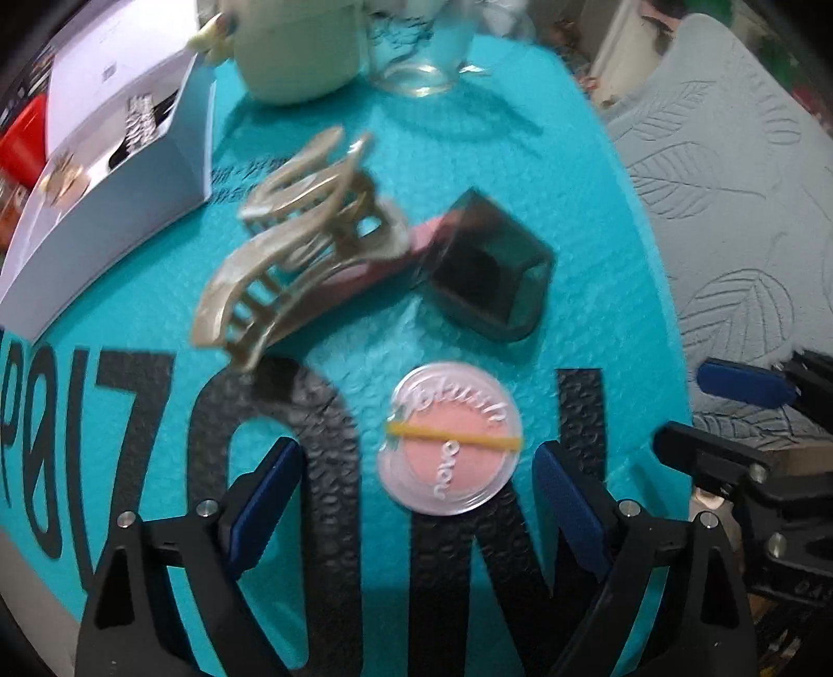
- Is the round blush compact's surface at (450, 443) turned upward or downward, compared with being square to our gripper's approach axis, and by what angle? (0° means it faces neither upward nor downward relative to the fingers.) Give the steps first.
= Normal (right, down, forward): (0.03, -0.24, -0.97)
Fingers: (-0.02, -0.22, 0.97)
Result: Up by 27°.
